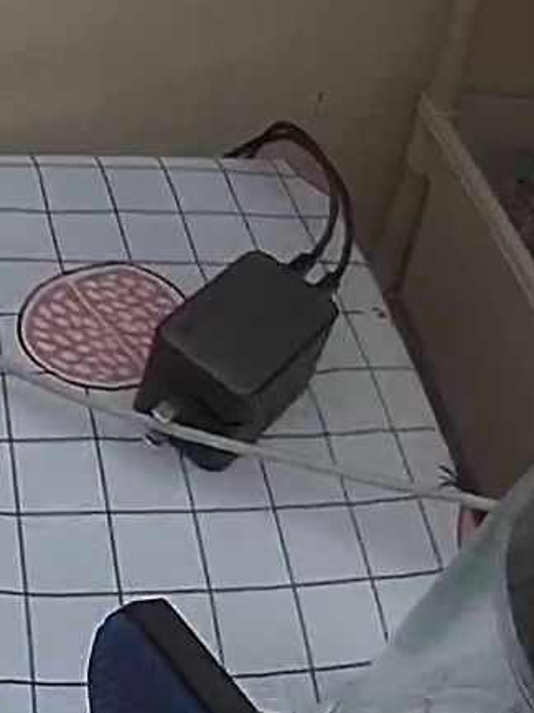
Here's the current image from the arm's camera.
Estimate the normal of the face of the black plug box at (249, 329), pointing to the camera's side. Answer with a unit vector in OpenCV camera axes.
x=0.29, y=-0.66, z=-0.69
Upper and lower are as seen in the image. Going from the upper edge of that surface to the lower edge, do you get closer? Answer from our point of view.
Yes.
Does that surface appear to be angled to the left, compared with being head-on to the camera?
No.
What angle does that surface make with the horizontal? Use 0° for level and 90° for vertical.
1°.
